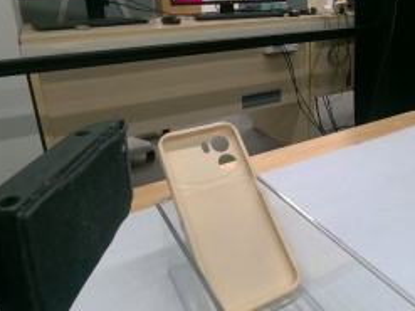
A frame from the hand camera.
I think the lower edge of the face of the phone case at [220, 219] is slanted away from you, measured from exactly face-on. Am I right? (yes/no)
No.
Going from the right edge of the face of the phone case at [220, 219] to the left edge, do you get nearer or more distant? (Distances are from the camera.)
Nearer.
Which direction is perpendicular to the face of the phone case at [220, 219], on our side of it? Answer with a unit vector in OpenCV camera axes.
[0.17, -0.49, -0.86]
